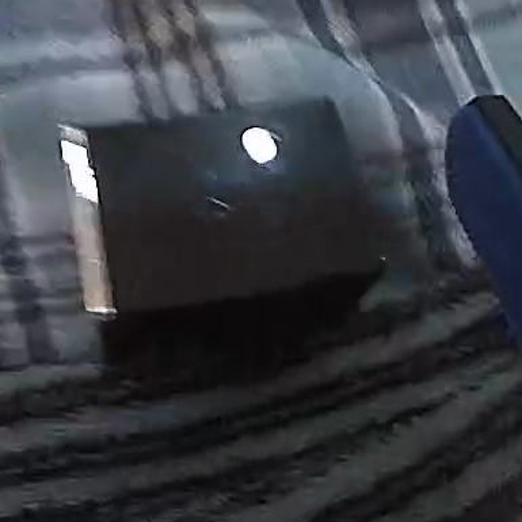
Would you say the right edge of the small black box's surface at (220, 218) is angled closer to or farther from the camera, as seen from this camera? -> farther
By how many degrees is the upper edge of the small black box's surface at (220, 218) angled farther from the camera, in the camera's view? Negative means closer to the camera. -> 20
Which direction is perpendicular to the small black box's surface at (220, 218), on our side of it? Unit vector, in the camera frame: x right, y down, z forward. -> [0.19, -0.29, -0.94]
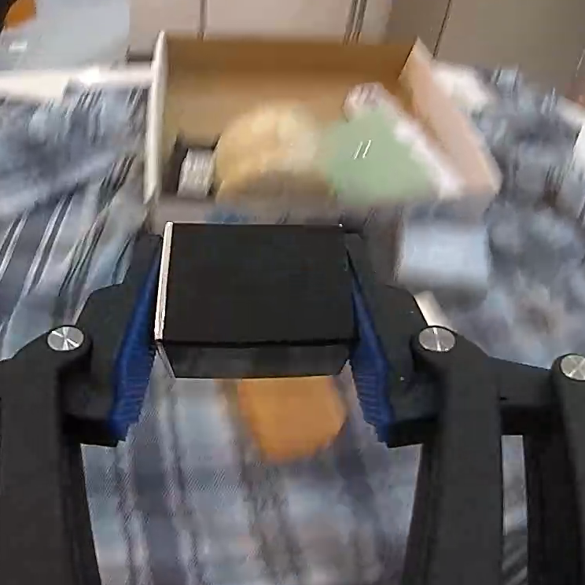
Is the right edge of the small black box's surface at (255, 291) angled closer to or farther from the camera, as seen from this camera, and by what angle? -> 1° farther
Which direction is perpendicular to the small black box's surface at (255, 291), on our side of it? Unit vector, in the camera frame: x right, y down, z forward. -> [0.07, -0.49, -0.87]
